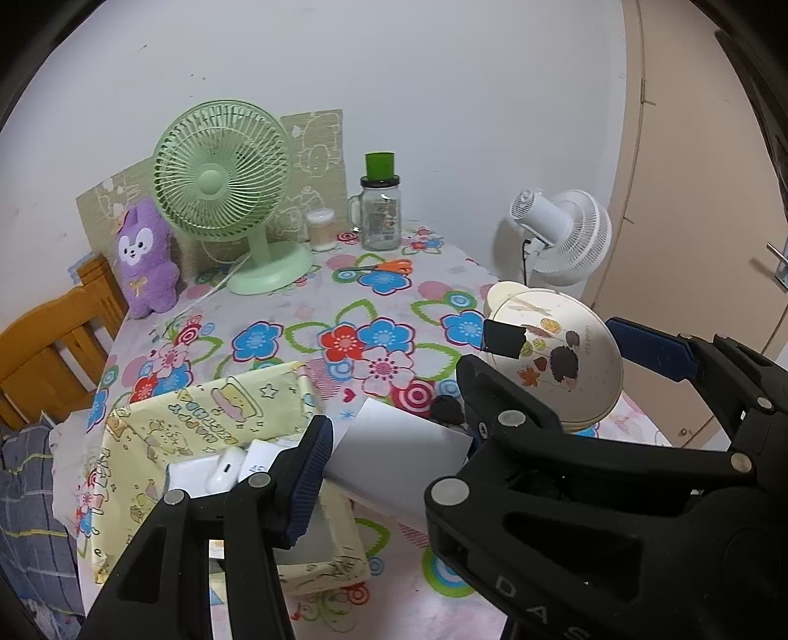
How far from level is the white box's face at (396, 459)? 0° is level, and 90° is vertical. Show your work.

Normal (right, down, forward): x=-0.04, y=-0.70, z=-0.72
Up: x=-0.02, y=-0.78, z=-0.63
Result: 7 degrees.

